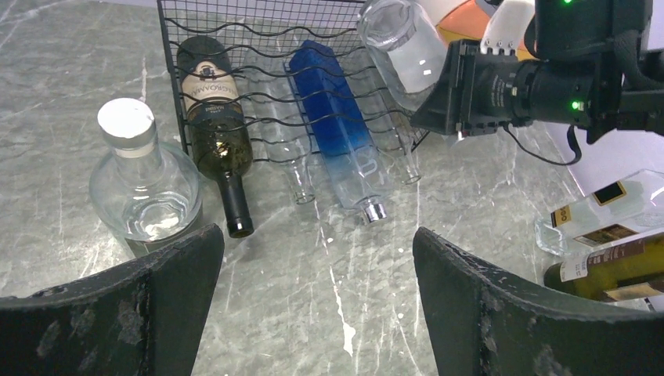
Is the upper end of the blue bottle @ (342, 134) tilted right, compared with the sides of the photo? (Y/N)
N

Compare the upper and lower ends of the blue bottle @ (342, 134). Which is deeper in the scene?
Upper

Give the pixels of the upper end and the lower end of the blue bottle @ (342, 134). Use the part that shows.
(303, 42) and (377, 220)

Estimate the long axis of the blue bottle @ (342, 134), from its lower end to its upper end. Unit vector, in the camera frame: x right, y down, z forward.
x=-0.33, y=-0.88, z=0.34

